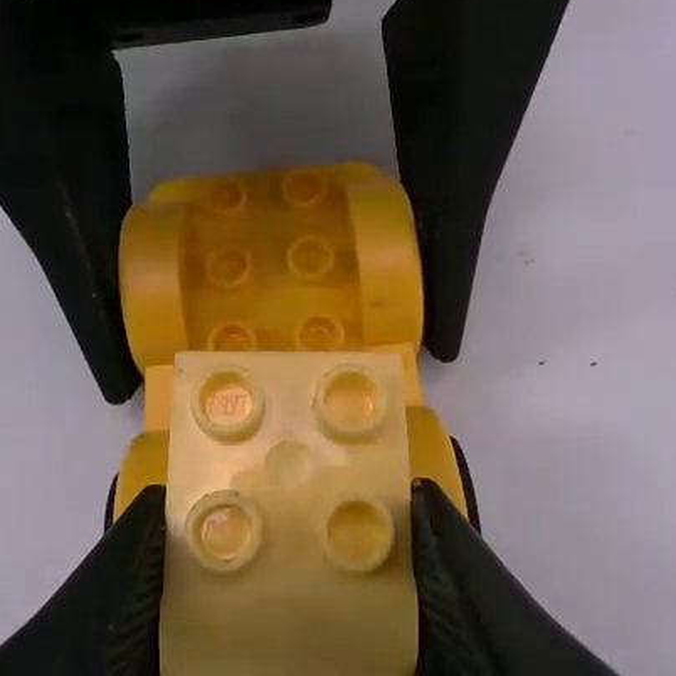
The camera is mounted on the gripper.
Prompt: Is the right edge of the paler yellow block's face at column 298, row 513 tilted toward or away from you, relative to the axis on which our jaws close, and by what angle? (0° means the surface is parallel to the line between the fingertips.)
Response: 0 degrees

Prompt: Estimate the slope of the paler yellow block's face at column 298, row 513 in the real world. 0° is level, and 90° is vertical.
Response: 6 degrees

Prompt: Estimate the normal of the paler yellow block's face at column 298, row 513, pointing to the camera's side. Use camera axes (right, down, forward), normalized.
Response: (0.07, -0.24, -0.97)

